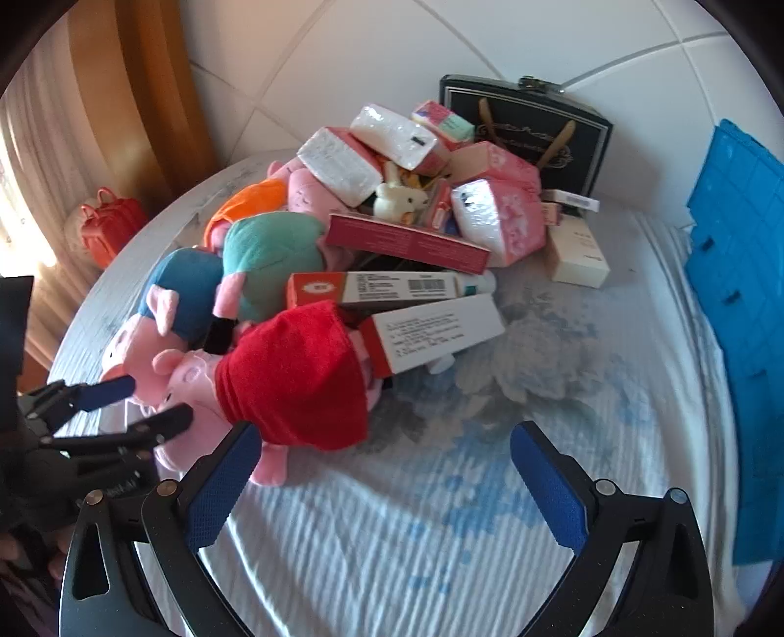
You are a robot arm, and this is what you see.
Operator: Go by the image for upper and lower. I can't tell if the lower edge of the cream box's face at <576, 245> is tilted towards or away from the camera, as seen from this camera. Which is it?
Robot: towards
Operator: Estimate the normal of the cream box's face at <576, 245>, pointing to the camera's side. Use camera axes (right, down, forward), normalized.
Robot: x=-0.03, y=-0.59, z=-0.81
